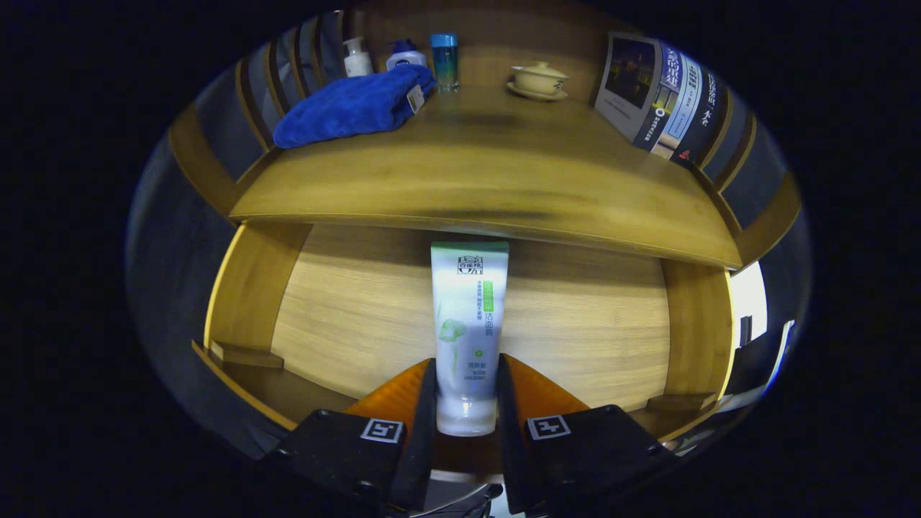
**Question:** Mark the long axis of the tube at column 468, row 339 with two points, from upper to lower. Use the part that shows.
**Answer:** column 476, row 240 and column 459, row 436

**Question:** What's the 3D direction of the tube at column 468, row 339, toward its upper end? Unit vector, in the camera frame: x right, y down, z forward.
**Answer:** [0.07, -0.99, 0.15]

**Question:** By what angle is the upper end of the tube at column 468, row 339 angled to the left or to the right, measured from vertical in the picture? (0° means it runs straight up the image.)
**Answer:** 5 deg right

